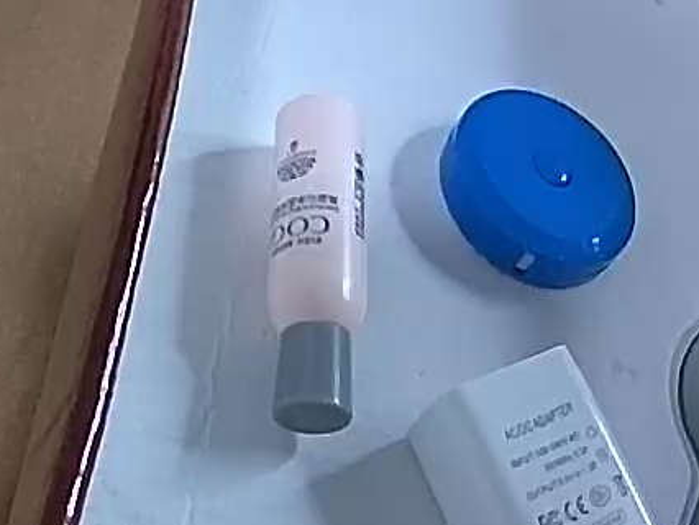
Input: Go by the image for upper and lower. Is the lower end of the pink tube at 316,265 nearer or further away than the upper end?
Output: nearer
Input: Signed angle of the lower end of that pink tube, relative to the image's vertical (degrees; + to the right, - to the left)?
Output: -1
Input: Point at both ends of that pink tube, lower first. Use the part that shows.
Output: 311,437 and 315,94
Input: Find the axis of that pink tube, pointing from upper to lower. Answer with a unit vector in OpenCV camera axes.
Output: x=0.00, y=0.88, z=-0.48
